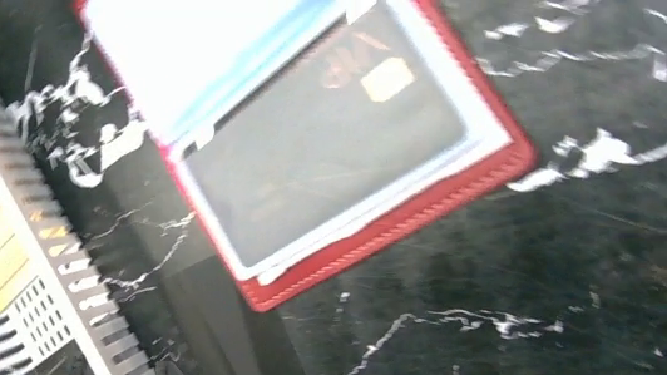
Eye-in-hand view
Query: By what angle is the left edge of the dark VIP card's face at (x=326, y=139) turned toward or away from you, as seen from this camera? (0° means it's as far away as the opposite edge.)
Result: Away from me by 19 degrees.
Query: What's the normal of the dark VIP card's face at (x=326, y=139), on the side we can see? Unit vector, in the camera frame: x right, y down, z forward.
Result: [-0.31, 0.05, -0.95]
